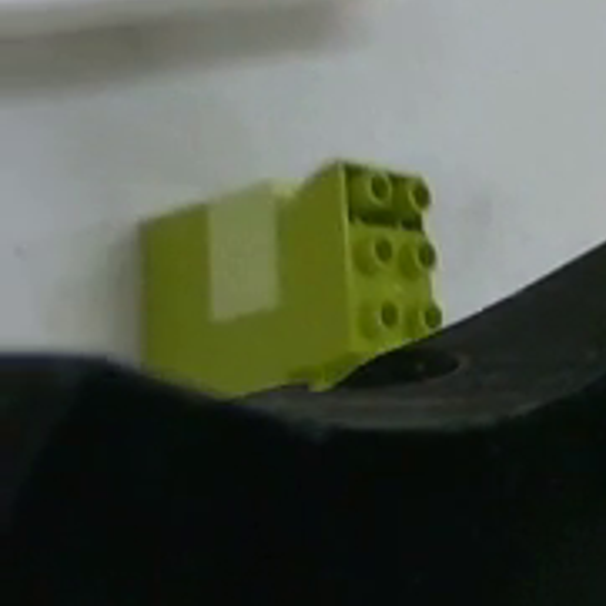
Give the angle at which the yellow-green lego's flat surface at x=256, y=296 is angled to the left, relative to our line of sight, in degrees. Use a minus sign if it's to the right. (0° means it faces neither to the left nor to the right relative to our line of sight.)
42
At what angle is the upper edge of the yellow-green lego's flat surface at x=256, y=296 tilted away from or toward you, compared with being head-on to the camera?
Away from me by 7°
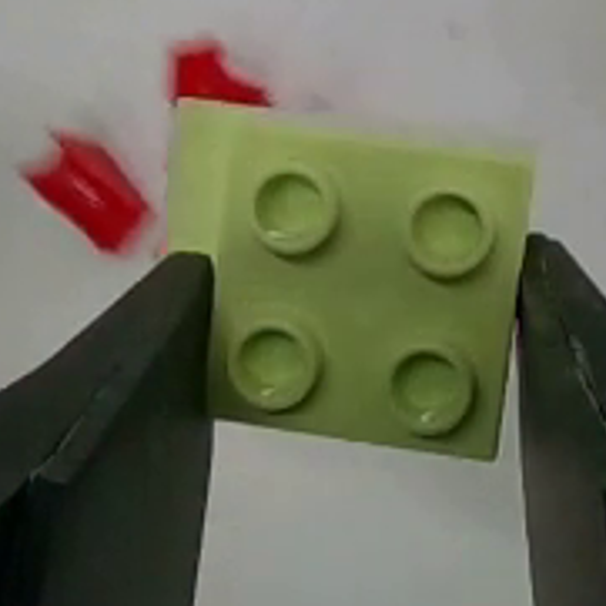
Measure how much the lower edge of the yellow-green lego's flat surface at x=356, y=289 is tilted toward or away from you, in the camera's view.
Away from me by 13°
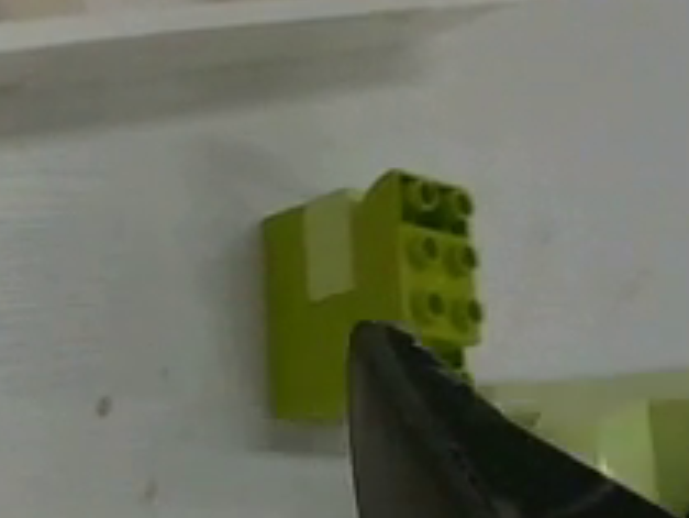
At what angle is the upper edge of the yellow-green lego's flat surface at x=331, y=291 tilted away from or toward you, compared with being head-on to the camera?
Away from me by 10°
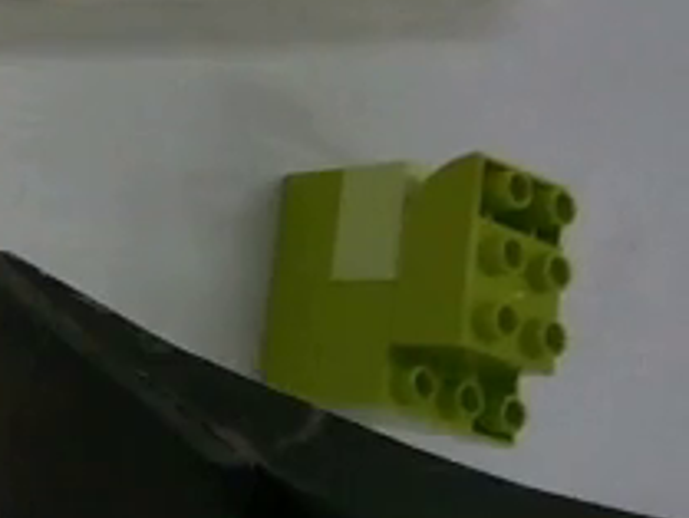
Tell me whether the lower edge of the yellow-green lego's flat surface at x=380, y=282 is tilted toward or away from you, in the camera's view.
Toward me
